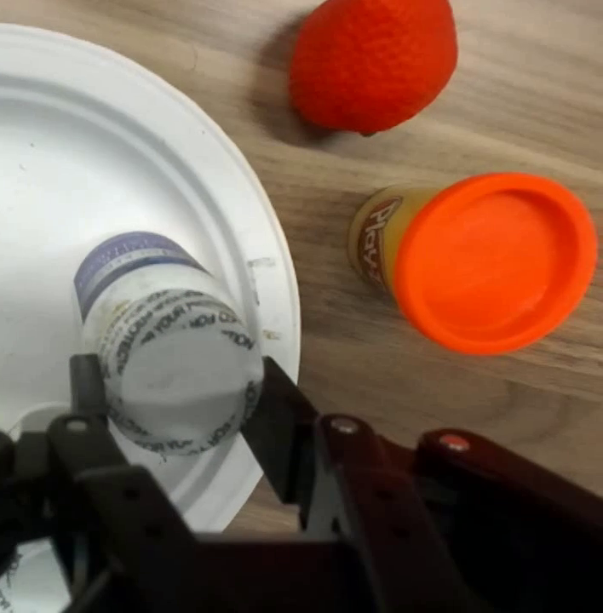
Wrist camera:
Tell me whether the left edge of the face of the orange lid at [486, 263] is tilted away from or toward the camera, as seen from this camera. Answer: Toward.
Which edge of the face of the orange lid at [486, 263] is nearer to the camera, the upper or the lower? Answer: Upper.
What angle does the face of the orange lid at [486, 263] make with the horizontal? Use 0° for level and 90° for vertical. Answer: 4 degrees.
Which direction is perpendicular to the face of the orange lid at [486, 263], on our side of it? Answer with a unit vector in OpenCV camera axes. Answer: x=0.38, y=0.29, z=-0.88
